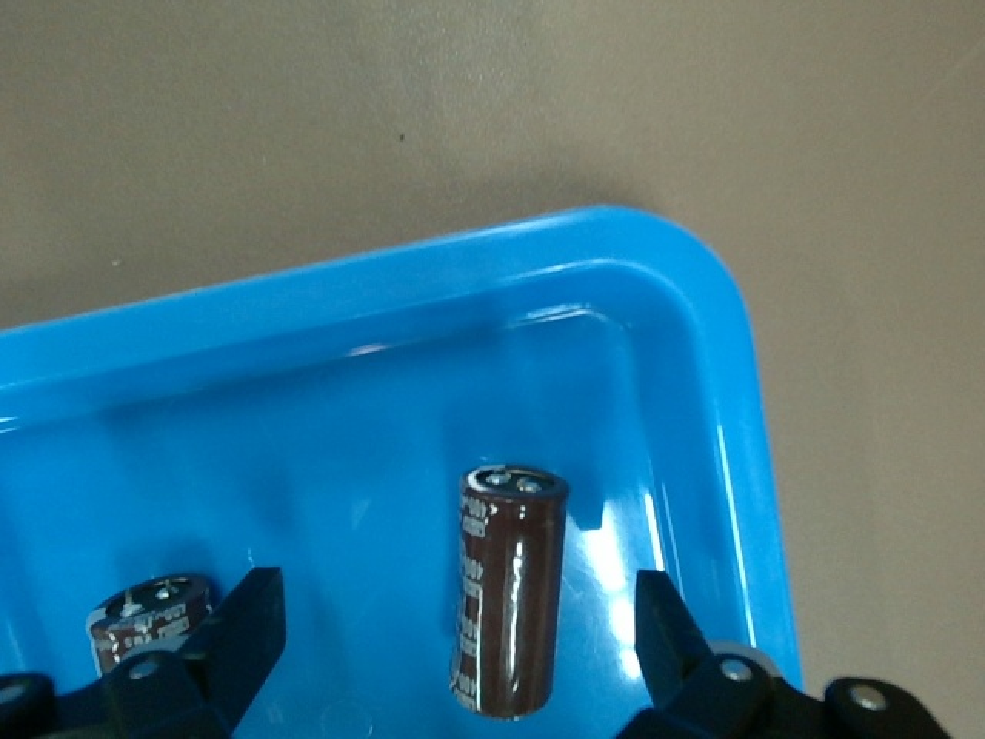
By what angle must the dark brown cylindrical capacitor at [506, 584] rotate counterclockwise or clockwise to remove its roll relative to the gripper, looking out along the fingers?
turn it counterclockwise by 7°
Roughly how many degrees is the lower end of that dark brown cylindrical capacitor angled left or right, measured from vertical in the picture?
left by 7°
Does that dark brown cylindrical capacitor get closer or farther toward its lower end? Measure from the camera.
farther
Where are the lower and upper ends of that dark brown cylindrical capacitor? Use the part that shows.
[490, 716] and [520, 467]
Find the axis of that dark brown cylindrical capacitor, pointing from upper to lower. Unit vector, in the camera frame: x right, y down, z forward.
x=-0.10, y=0.98, z=0.19
